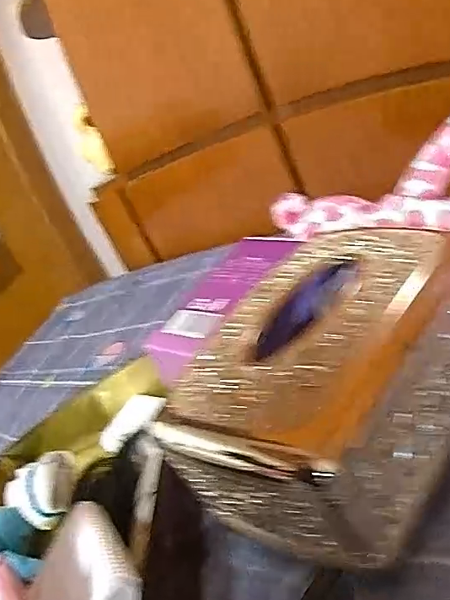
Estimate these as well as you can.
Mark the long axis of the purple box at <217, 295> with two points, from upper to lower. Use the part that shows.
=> <286, 227> and <152, 369>
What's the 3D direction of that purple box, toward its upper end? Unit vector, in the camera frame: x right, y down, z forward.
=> (0.60, -0.62, 0.51)
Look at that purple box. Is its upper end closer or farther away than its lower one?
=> farther away
